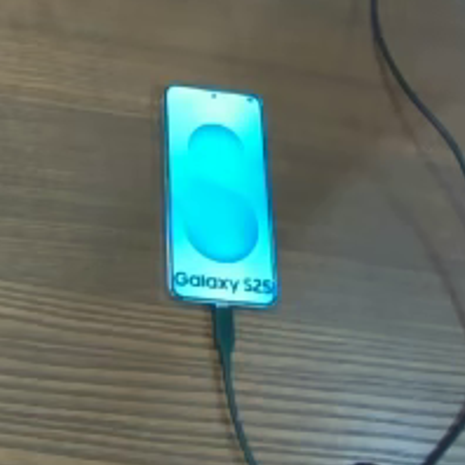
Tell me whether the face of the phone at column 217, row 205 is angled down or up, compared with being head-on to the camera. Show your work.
Normal (right, down, forward): x=0.45, y=-0.31, z=-0.83
Result: Up.
